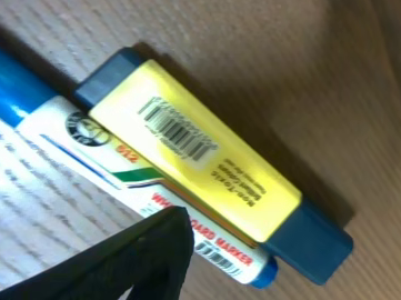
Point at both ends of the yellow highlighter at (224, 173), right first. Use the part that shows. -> (338, 268) and (99, 66)
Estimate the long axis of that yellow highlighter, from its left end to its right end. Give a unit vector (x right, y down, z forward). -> x=0.73, y=0.67, z=0.15
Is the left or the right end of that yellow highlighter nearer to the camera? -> left
